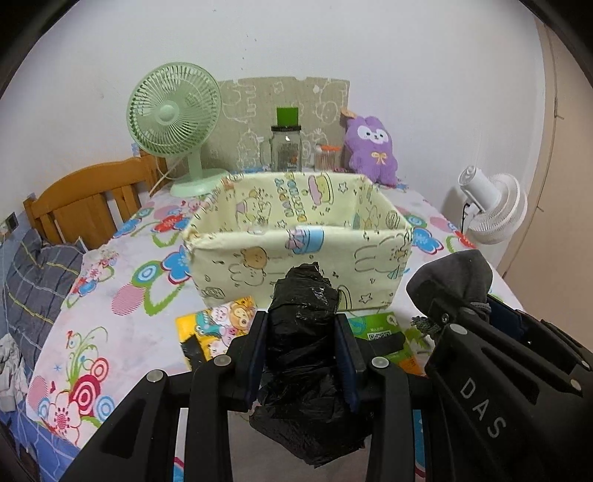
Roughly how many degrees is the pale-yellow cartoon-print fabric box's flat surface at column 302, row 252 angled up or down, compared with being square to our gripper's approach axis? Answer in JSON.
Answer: {"direction": "down", "degrees": 23}
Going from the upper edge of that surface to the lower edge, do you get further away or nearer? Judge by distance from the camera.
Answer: Further away
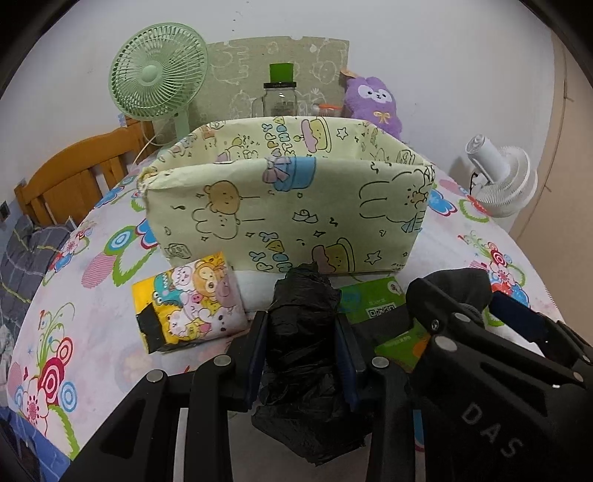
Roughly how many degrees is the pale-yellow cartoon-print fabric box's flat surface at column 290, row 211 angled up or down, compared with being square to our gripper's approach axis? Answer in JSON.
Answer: {"direction": "down", "degrees": 31}
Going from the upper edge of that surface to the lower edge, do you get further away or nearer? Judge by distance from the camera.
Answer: Further away
